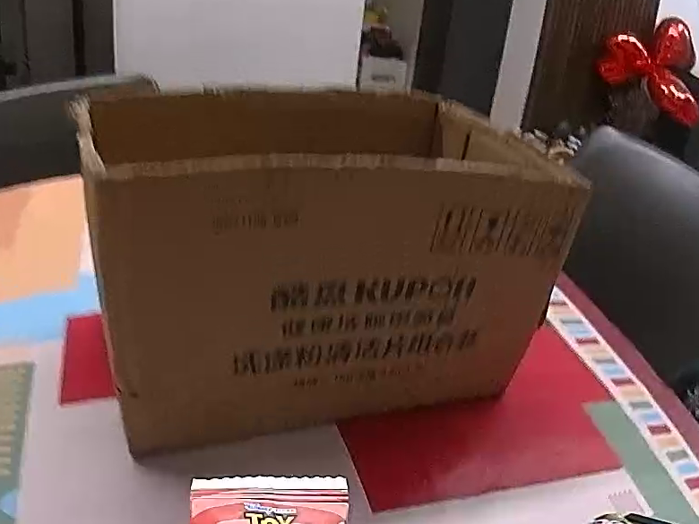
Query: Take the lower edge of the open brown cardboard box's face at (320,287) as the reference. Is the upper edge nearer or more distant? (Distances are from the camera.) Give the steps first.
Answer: Normal (right, down, forward): [0.38, 0.51, -0.77]
Result: Nearer
